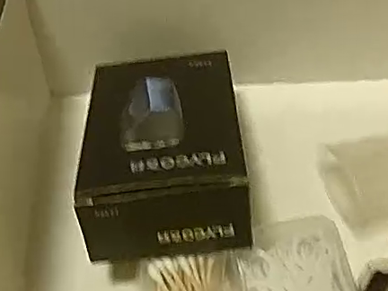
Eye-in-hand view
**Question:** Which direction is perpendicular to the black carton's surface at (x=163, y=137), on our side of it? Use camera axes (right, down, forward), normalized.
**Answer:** [-0.09, -0.82, -0.57]

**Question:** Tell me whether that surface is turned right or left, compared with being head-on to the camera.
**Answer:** left

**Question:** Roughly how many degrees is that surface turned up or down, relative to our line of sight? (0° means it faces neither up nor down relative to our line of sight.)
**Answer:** up by 56°

